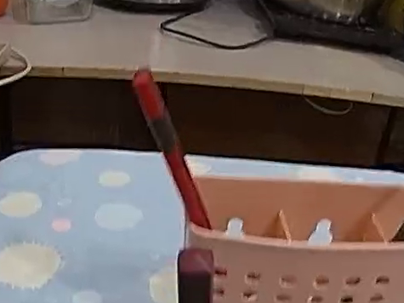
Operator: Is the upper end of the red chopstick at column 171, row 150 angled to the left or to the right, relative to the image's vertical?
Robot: Left.
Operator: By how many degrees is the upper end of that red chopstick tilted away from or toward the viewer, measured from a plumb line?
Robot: 0°.
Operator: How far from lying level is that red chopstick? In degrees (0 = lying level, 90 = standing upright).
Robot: 66°.
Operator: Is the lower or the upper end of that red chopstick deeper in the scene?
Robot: Lower.
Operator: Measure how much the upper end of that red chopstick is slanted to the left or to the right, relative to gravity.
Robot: Left by 24°.
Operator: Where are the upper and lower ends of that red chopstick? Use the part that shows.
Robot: column 136, row 70 and column 205, row 231
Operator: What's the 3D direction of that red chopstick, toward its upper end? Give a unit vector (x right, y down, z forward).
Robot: [-0.32, -0.82, -0.48]
